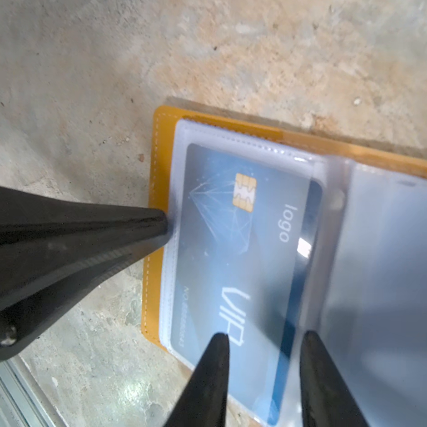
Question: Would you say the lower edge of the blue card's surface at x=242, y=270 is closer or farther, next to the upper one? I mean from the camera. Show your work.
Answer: Normal (right, down, forward): x=-0.65, y=0.22, z=-0.73
Result: Farther

